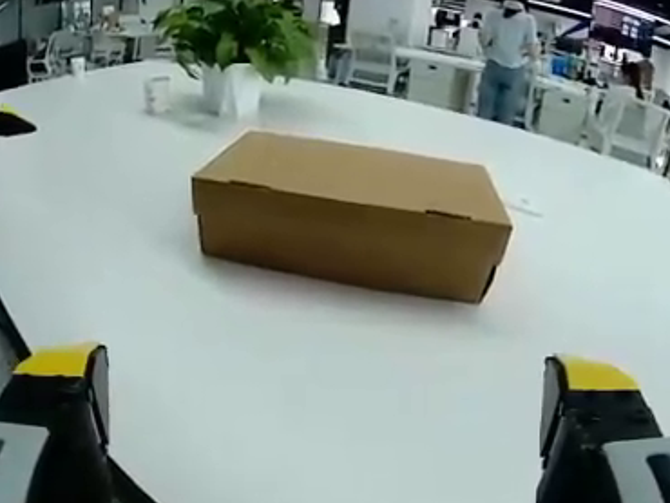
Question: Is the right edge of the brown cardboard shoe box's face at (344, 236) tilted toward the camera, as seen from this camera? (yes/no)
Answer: yes

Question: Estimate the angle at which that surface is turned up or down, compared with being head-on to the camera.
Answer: down by 32 degrees

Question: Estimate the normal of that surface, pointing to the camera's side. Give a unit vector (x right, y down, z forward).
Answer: (-0.18, 0.56, -0.81)

